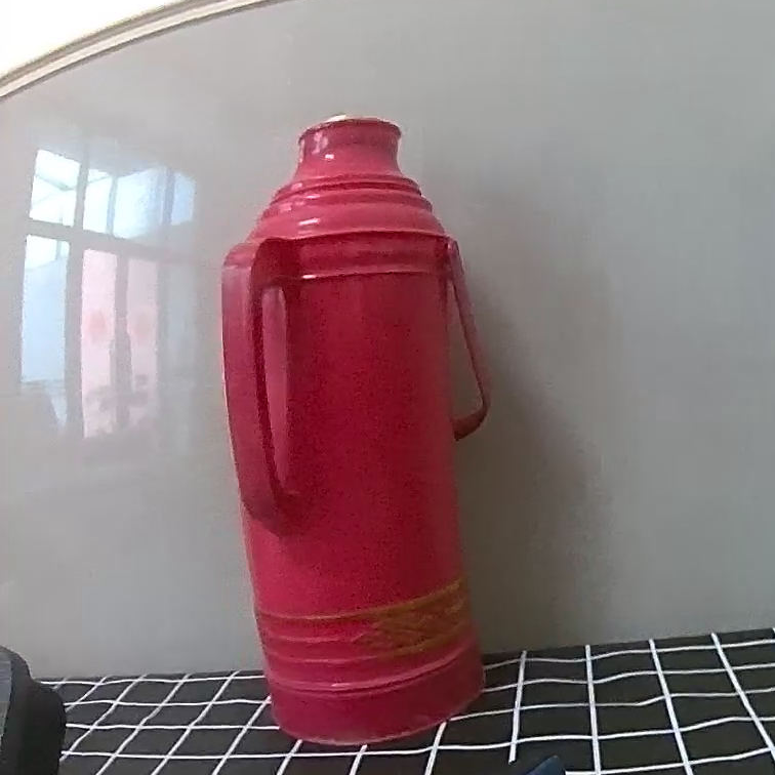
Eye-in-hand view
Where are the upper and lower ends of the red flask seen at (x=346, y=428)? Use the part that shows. (x=356, y=117) and (x=388, y=738)
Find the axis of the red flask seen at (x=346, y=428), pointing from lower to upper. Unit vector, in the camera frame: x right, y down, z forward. (-0.06, -1.00, -0.02)
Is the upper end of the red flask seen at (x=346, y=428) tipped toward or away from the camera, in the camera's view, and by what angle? 4 degrees toward the camera
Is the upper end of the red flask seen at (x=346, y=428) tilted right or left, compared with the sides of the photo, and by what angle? 3 degrees left
